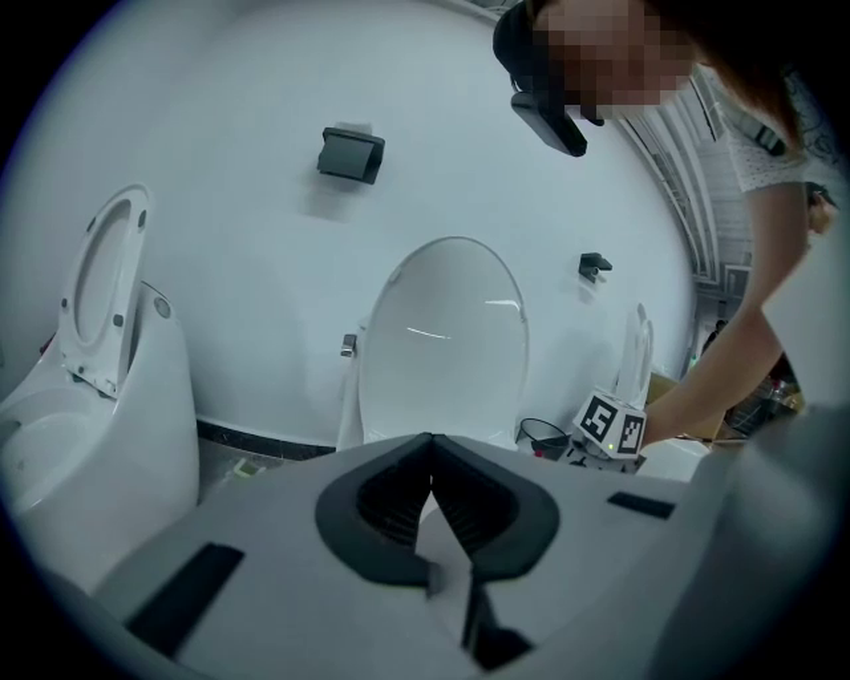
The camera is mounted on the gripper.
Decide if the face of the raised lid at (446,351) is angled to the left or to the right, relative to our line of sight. right
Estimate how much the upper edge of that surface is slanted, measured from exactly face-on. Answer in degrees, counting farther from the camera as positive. -5
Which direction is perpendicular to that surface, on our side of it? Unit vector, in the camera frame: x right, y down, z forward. [0.29, 0.04, -0.96]
